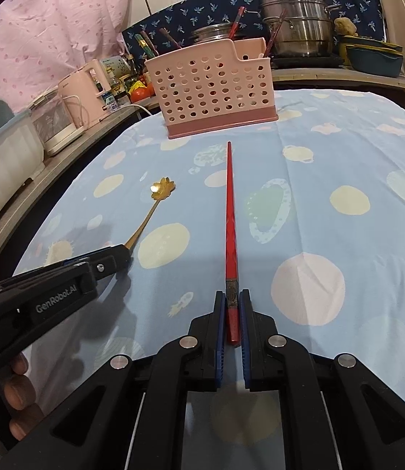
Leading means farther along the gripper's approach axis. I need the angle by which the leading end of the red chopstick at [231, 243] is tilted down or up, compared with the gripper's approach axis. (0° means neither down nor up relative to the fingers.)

up by 33°

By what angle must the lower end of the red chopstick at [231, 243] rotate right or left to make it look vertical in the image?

turn it left by 1°

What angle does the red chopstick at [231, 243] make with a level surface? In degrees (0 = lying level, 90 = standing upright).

2°

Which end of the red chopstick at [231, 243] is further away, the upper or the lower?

the upper end

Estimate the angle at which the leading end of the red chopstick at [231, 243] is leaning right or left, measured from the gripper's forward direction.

left by 2°

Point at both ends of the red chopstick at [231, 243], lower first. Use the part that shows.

[233, 345] and [228, 141]

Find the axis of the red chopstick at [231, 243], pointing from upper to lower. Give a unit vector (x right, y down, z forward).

x=-0.07, y=0.72, z=-0.69

